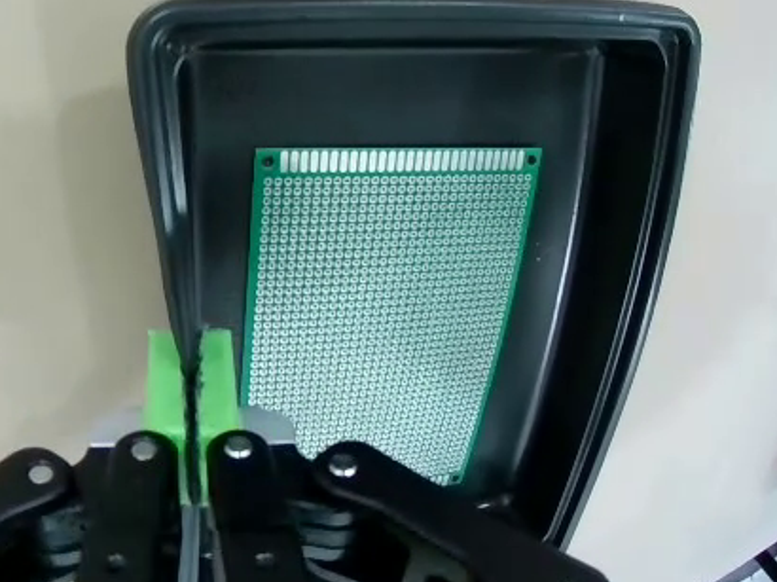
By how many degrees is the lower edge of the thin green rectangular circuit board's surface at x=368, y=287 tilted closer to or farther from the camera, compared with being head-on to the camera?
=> 33 degrees farther from the camera.
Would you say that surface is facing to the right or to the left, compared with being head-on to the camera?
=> To the right.
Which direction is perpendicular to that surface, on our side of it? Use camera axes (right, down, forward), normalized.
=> [0.36, 0.51, -0.78]
